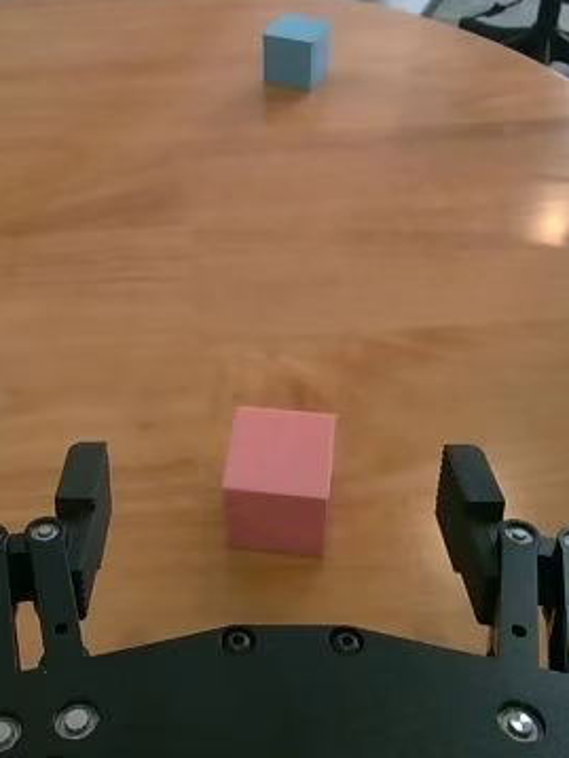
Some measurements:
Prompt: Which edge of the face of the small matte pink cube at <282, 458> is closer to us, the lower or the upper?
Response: Lower

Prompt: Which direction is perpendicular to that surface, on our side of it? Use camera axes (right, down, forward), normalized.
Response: [0.01, -0.68, -0.73]

